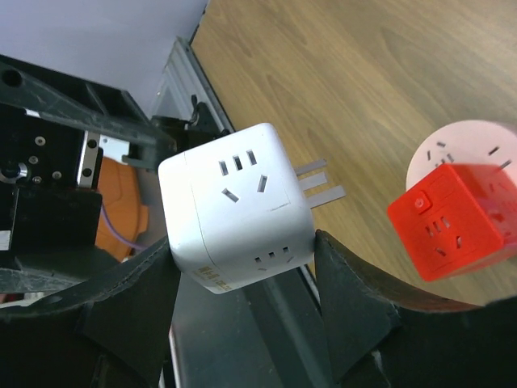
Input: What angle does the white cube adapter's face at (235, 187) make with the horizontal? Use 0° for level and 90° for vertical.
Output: 46°.
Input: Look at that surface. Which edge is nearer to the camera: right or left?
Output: Right.
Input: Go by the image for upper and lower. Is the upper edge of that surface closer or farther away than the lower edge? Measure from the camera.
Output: Farther away.
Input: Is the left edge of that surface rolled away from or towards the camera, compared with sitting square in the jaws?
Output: Away.
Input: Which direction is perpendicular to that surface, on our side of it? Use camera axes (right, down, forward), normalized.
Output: x=-0.16, y=-0.45, z=-0.88
